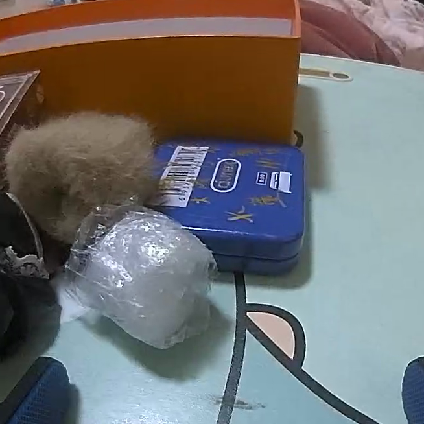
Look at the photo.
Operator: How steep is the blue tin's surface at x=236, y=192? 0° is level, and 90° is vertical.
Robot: 2 degrees
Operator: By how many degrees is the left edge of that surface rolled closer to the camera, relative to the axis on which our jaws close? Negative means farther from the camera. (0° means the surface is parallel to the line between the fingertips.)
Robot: 1
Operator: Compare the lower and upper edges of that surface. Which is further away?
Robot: upper
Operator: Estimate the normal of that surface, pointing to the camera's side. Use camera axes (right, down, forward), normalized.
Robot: (-0.02, -0.76, -0.65)
